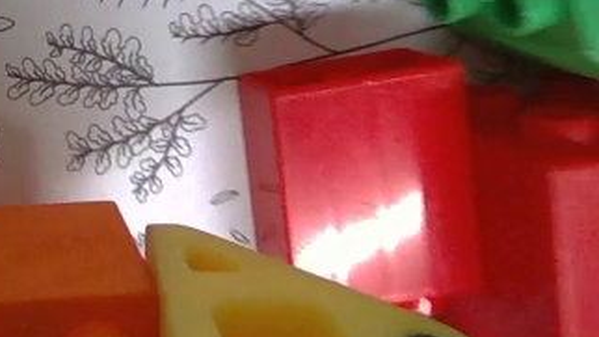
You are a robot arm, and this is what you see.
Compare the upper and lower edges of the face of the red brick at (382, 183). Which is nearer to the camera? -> upper
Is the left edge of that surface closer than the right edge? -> yep
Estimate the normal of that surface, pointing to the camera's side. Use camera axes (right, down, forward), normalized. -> x=0.35, y=0.29, z=-0.89
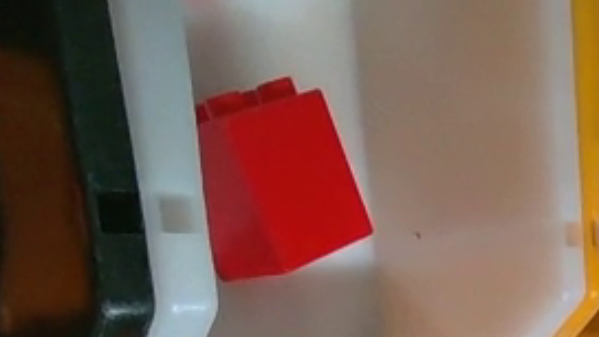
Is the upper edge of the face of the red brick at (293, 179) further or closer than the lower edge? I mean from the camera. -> further
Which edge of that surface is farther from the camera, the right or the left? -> right
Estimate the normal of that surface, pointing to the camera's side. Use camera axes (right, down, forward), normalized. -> x=0.53, y=-0.14, z=-0.83
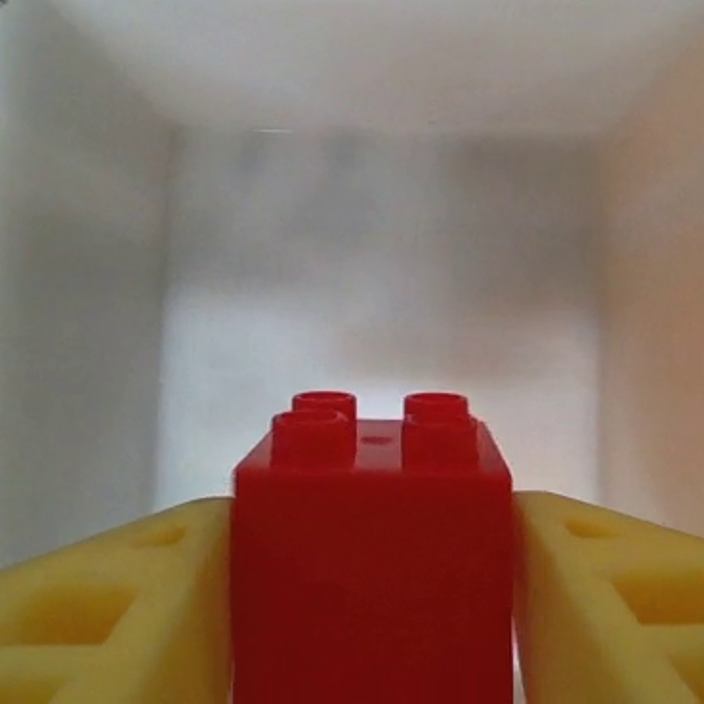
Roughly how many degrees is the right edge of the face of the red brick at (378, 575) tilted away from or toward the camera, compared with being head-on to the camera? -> toward by 2 degrees
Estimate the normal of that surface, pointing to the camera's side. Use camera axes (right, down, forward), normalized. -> x=-0.06, y=0.08, z=-1.00
